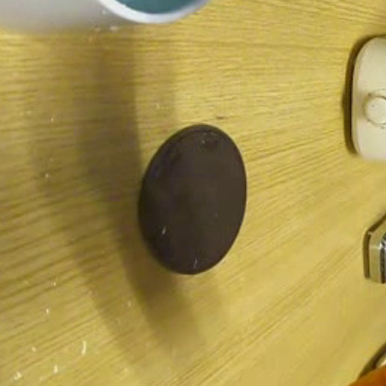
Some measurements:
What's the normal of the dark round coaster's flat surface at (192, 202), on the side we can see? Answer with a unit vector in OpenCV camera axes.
x=0.66, y=0.08, z=-0.75

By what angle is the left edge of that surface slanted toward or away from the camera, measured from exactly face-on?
Toward the camera by 41 degrees.

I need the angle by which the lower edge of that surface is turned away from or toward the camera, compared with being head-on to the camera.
Away from the camera by 7 degrees.

